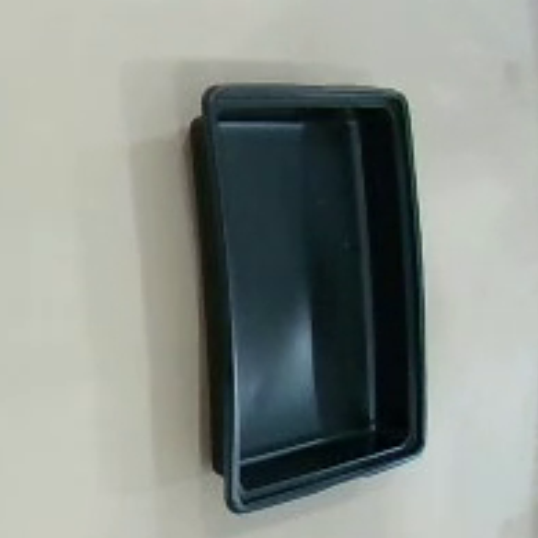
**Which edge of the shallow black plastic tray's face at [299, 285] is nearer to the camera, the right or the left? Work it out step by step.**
Normal (right, down, forward): x=0.68, y=0.03, z=-0.74
Result: left

